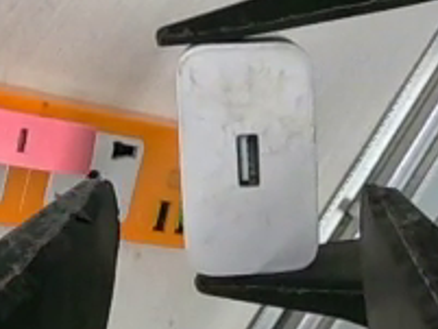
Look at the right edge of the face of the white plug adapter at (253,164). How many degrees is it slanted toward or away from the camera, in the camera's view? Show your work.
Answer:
Normal (right, down, forward): (-0.01, 0.19, -0.98)
Result: 2 degrees away from the camera
